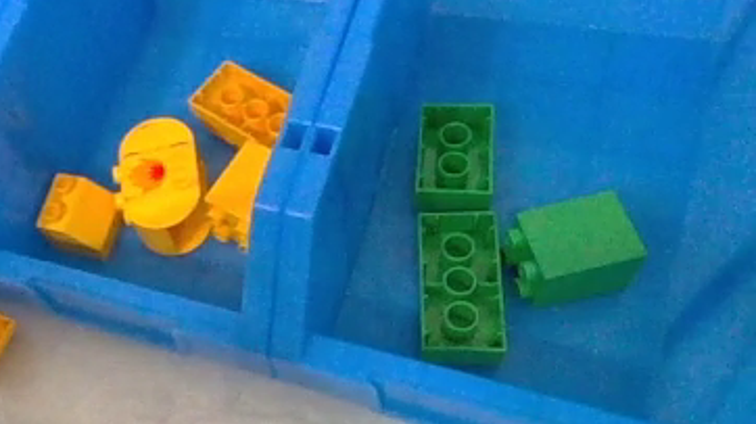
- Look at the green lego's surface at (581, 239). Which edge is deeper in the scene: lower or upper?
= the upper edge
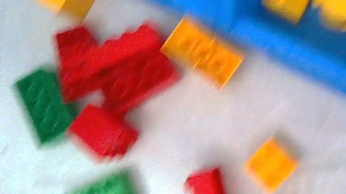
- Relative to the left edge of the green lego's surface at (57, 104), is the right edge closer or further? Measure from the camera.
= closer
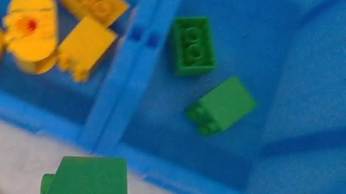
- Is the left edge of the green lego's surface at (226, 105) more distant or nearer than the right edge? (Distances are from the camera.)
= nearer
